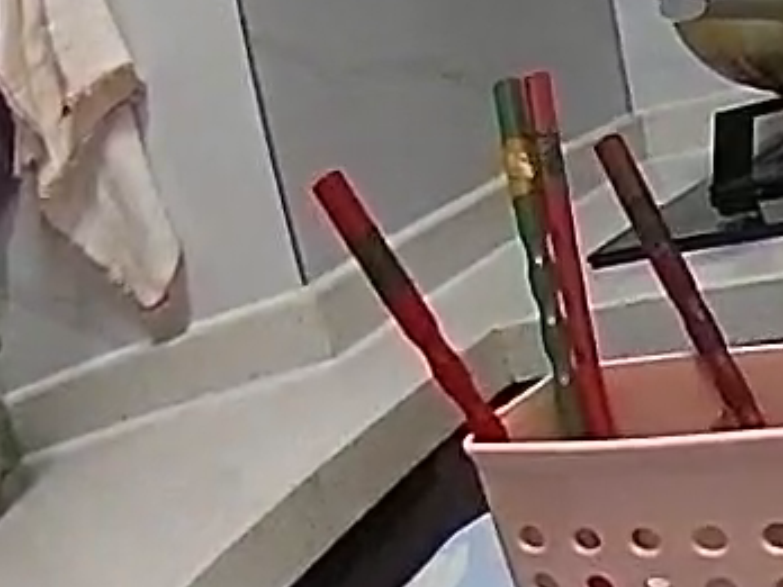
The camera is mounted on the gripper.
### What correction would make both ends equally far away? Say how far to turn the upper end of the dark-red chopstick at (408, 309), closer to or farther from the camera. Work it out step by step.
Ends: upper (322, 173); lower (499, 444)
Axis, lower to upper (right, down, forward): [-0.57, -0.82, 0.00]
Result: turn it farther from the camera by 1°

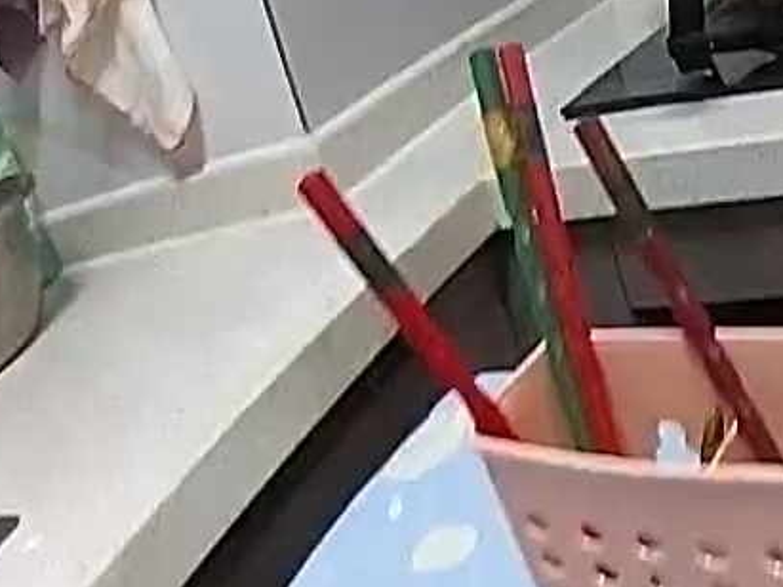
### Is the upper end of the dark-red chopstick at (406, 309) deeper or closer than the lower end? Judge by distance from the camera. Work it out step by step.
Ends: upper (306, 172); lower (510, 446)
Axis, lower to upper (right, down, forward): [-0.61, -0.78, -0.14]
Result: closer

